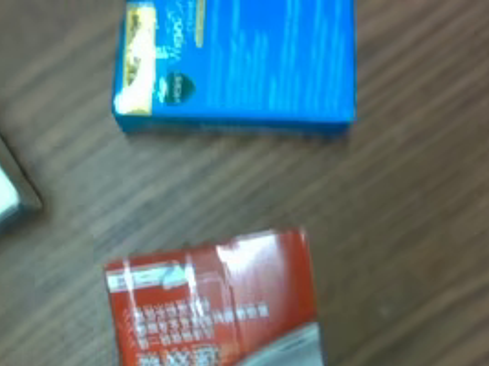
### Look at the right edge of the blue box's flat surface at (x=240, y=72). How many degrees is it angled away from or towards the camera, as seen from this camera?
Away from the camera by 3 degrees.

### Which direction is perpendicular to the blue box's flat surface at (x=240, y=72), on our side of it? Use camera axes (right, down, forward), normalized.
x=0.07, y=-0.06, z=-1.00

